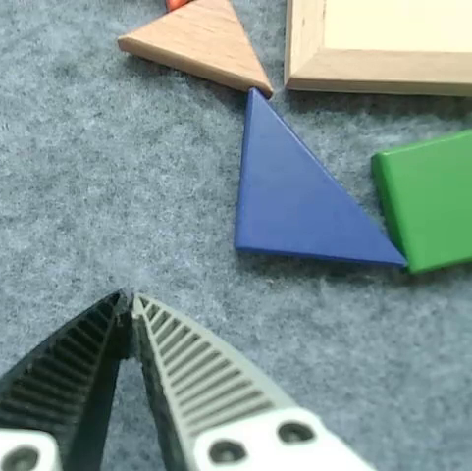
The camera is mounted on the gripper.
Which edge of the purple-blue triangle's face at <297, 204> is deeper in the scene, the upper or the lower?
Upper.
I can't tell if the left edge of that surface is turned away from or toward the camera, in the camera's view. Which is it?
Toward.
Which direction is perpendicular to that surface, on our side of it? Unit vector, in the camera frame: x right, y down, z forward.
(0.11, -0.09, -0.99)
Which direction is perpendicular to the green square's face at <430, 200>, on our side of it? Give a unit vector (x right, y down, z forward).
(0.05, -0.07, -1.00)
